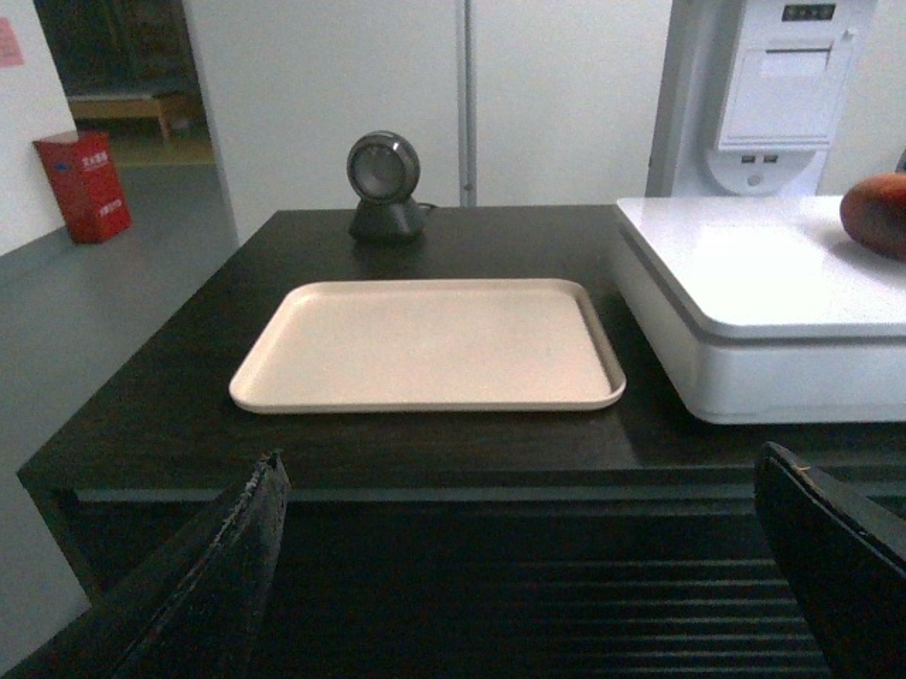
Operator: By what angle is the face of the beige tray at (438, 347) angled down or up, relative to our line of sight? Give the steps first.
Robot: Normal (right, down, forward): (-0.04, -0.87, -0.48)
Result: 60° up
